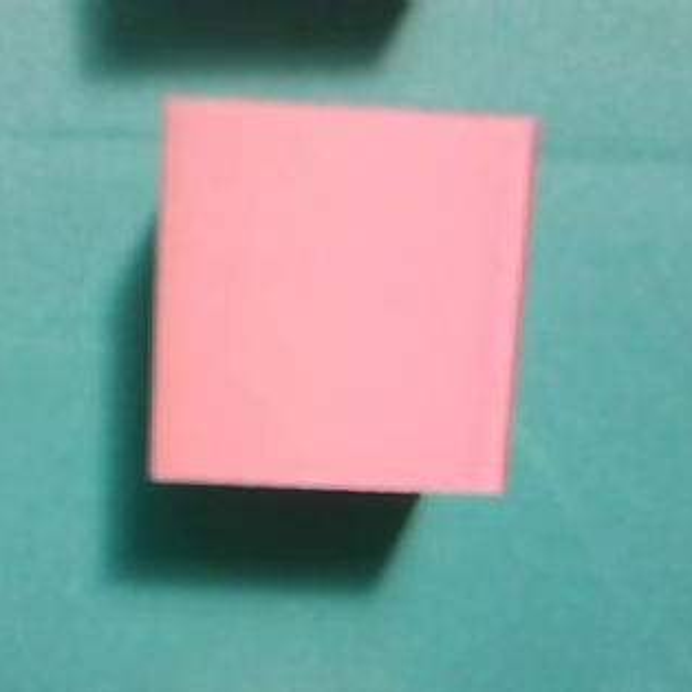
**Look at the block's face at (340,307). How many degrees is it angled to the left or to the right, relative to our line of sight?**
3° to the right.

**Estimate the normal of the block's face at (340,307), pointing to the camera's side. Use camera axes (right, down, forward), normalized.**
[0.06, 0.02, -1.00]

